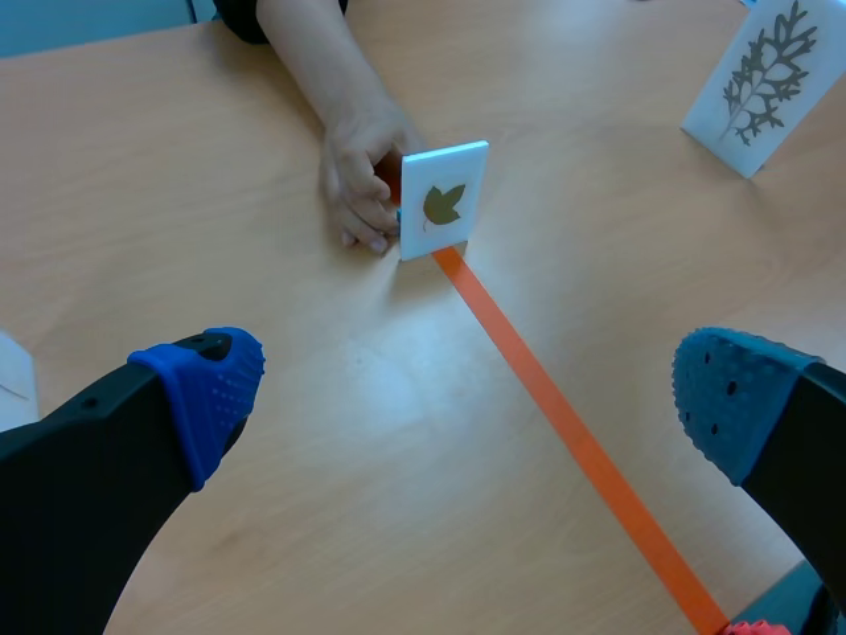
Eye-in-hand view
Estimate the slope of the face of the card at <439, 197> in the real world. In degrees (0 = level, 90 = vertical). 89°
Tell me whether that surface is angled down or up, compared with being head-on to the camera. down
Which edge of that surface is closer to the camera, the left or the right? left
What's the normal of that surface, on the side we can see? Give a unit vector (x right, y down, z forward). (0.42, 0.77, -0.48)
